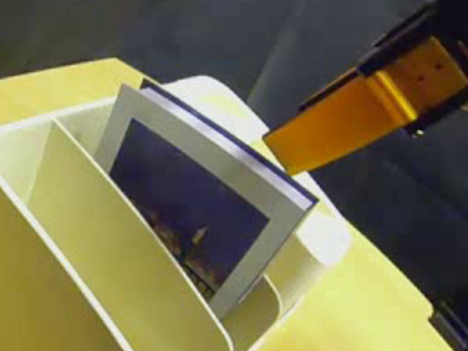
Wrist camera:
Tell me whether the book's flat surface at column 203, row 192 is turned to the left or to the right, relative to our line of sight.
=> To the left
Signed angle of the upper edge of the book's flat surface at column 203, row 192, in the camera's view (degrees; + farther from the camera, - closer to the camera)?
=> -16
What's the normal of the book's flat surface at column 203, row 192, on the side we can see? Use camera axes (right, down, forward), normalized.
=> (-0.48, 0.21, -0.85)
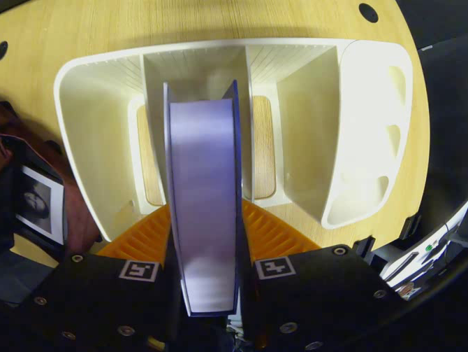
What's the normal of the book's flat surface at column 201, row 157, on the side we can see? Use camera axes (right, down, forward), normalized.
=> (0.12, 0.24, -0.96)
